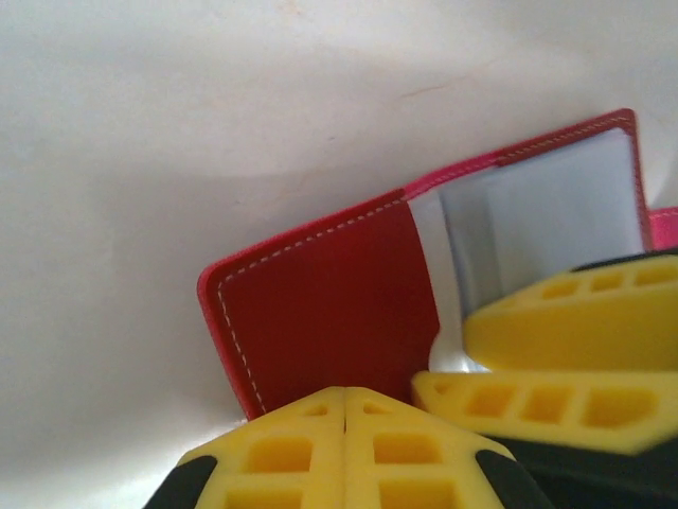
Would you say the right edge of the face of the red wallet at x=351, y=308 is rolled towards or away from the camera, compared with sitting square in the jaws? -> away from the camera
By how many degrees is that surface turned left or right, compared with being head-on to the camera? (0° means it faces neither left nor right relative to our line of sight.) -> right by 33°
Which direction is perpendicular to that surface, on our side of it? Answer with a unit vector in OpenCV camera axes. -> (0.52, 0.02, -0.85)
